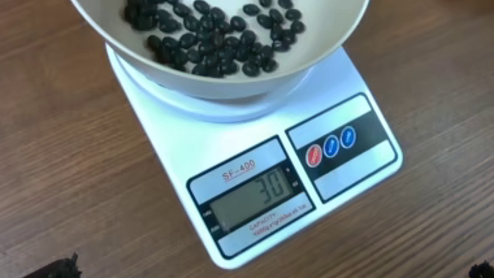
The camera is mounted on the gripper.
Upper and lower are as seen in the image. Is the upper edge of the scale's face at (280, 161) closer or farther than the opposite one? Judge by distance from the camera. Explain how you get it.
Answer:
Normal (right, down, forward): [0.17, -0.19, -0.97]
Result: farther
